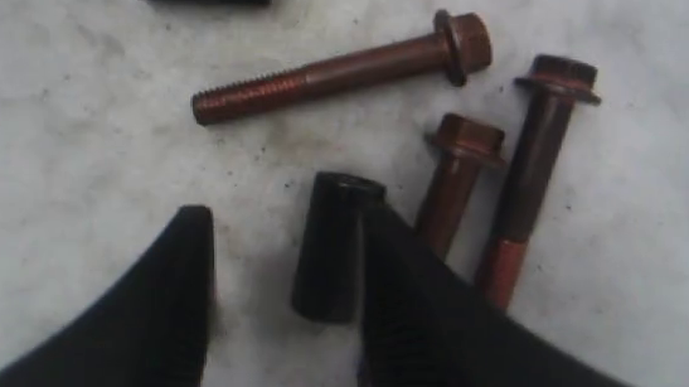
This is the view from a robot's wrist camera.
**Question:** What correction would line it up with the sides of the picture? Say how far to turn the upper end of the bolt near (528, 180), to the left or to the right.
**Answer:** Turn it left by 17 deg

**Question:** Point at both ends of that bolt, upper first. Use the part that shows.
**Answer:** (566, 58) and (489, 303)

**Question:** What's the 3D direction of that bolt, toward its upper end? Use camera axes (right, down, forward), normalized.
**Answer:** (0.29, -0.93, -0.21)

